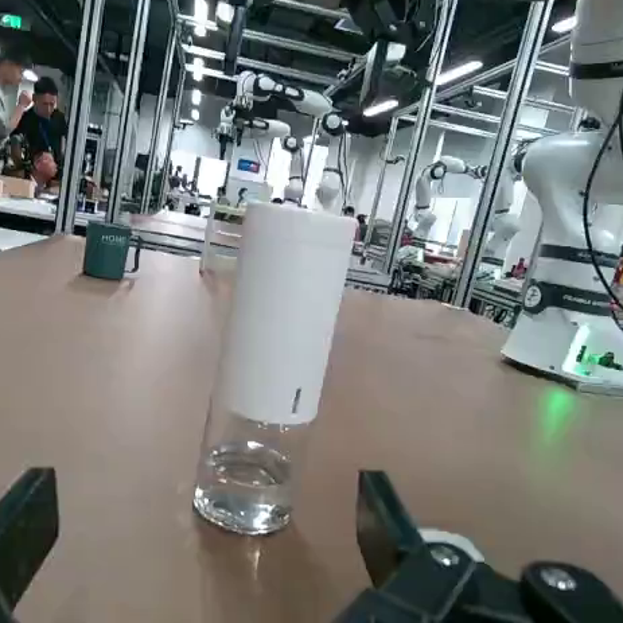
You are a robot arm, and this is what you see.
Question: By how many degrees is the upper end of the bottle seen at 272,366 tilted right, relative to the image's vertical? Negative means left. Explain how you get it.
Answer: Ends: upper 310,209; lower 232,530
Result: 14

